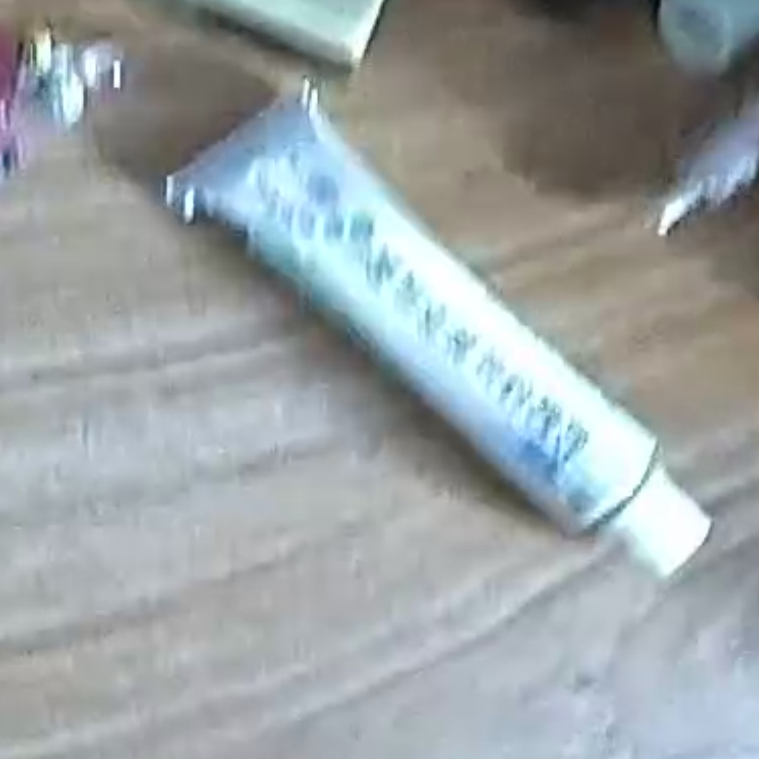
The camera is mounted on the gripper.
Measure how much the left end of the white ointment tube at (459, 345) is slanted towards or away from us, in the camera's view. 2° away
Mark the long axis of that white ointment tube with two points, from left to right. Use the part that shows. (233, 121) and (694, 553)
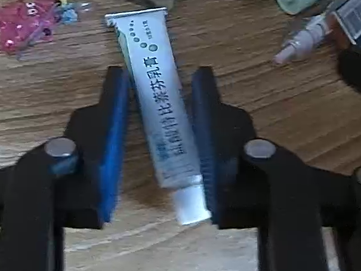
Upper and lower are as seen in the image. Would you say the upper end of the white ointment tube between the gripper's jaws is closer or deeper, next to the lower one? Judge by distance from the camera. deeper
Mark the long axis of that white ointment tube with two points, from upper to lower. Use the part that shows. (137, 7) and (192, 225)
